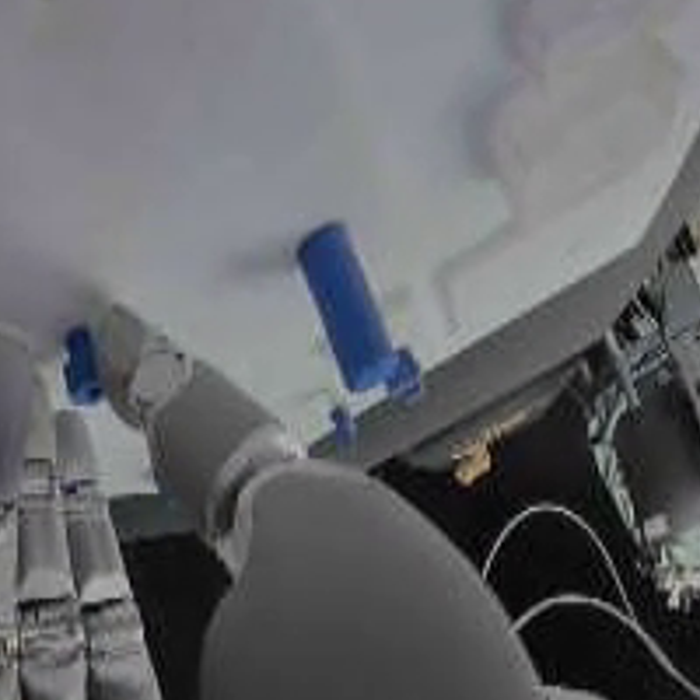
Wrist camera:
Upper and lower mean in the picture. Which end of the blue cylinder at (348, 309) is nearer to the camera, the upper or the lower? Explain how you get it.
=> Ends: lower (377, 387); upper (317, 231)
Axis, upper to lower (right, down, forward): x=0.38, y=0.86, z=-0.34
Result: The lower end.
